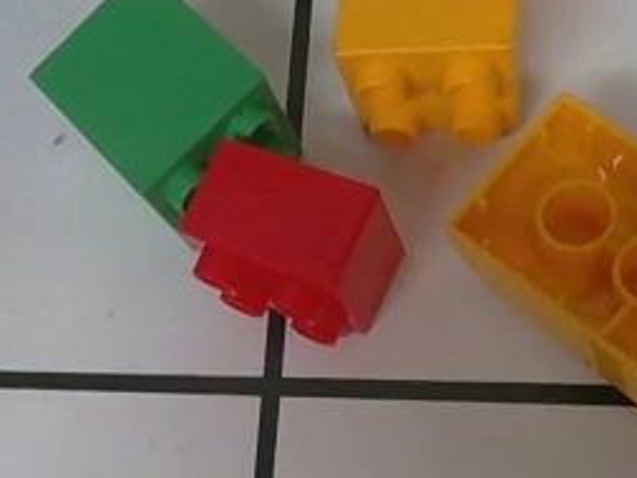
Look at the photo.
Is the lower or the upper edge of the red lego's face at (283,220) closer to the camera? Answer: the lower edge
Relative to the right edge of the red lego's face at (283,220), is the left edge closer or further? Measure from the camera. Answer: further
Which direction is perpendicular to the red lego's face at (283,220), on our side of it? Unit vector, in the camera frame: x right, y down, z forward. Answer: [-0.22, -0.32, -0.92]
